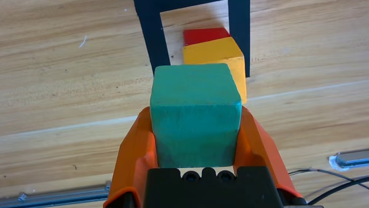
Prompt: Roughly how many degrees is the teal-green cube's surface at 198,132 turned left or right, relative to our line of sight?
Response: right by 4 deg

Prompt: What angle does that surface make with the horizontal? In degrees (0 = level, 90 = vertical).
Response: 3 deg

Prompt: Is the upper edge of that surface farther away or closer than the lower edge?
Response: closer

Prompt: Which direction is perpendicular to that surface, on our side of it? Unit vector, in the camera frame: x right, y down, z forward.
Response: x=0.01, y=0.53, z=-0.85

